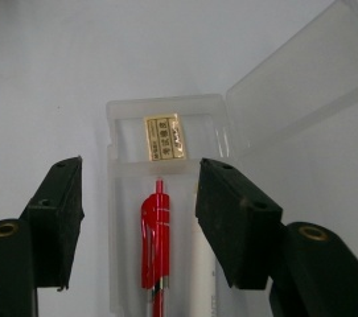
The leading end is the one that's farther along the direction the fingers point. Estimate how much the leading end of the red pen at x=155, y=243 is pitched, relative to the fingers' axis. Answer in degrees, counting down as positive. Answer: -51
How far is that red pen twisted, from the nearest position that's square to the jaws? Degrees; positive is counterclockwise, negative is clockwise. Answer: -4
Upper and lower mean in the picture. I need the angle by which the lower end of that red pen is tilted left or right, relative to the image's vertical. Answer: 0°
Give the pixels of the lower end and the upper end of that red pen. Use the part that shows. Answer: x=155, y=316 and x=156, y=178
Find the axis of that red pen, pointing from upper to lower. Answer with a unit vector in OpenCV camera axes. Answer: (0.03, 0.93, -0.37)
